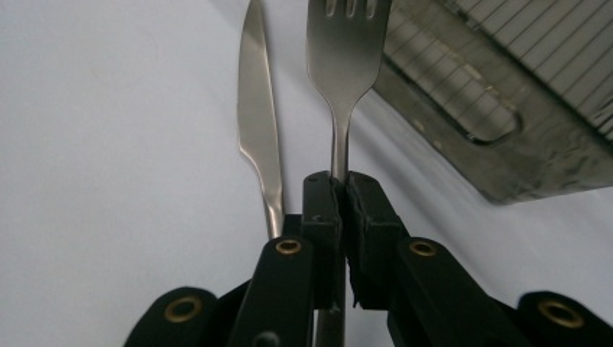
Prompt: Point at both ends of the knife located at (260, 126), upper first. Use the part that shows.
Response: (244, 1) and (275, 237)

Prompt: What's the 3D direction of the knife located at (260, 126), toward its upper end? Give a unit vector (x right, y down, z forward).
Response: [-0.16, -0.97, 0.21]

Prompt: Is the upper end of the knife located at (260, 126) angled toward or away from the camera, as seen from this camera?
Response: Away.

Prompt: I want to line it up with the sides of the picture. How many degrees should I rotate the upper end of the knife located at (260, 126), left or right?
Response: Turn it right by 8°.

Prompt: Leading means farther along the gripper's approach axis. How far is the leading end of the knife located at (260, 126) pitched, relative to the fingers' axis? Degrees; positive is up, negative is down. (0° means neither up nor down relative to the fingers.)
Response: 60

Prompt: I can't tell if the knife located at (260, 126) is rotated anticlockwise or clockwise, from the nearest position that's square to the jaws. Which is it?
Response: Anticlockwise.

